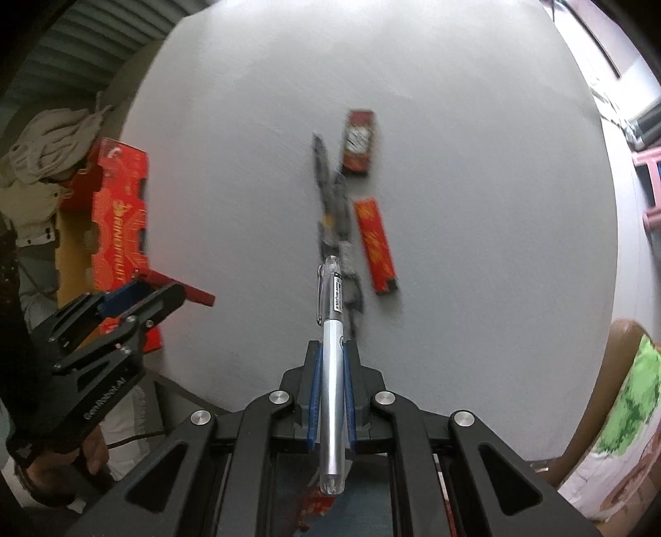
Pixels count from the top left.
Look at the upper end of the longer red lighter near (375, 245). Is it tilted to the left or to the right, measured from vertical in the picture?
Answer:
Left.
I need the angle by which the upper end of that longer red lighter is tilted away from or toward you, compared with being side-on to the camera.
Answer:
Away by 7°.
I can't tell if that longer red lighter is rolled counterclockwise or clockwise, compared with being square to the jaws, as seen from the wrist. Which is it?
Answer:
CCW.
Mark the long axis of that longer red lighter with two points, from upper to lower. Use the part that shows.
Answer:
(363, 198) and (387, 293)
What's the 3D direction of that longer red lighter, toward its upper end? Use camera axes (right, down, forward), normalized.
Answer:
[-0.22, -0.97, 0.06]
